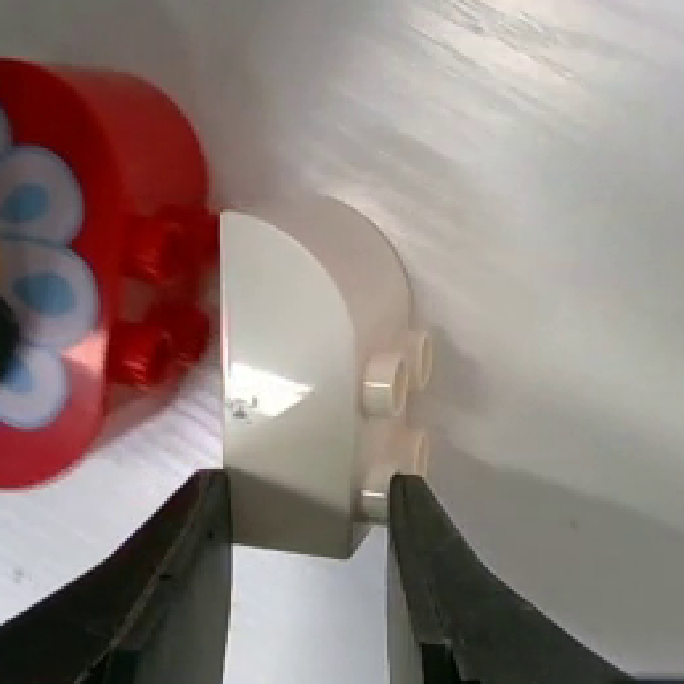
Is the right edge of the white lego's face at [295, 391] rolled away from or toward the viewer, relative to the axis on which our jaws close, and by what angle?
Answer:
12° toward
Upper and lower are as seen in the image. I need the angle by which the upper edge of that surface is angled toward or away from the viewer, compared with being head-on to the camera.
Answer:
14° toward
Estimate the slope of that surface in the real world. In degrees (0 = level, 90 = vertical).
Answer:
2°
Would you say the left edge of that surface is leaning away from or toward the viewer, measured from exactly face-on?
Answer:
Away
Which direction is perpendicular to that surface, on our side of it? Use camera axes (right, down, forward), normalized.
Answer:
(-0.22, 0.18, -0.96)
